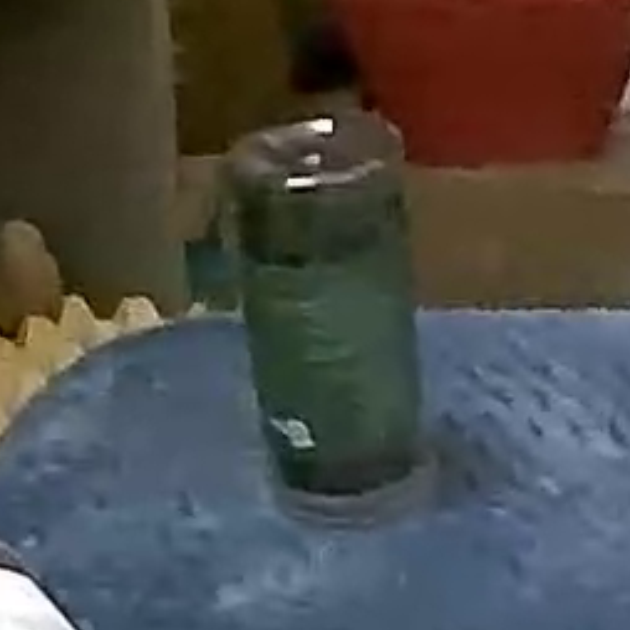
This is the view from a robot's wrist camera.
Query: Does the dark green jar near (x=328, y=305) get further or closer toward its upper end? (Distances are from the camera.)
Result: closer
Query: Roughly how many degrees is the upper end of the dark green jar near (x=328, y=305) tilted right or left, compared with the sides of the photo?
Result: left by 7 degrees
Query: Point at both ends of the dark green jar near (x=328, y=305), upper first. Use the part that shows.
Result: (x=305, y=111) and (x=354, y=499)
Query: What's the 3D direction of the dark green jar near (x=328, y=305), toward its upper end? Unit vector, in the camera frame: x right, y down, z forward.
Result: [-0.12, -0.92, -0.38]
